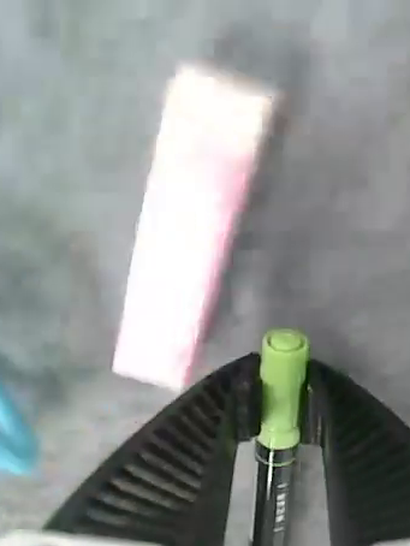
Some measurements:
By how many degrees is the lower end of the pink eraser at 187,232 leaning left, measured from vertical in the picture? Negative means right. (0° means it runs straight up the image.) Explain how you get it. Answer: Ends: lower 148,385; upper 226,74
Result: 14
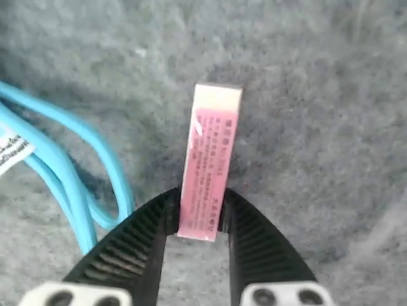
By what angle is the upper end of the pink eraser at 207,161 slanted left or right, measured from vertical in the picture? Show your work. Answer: Ends: upper 218,84; lower 195,239
Result: 8 deg right
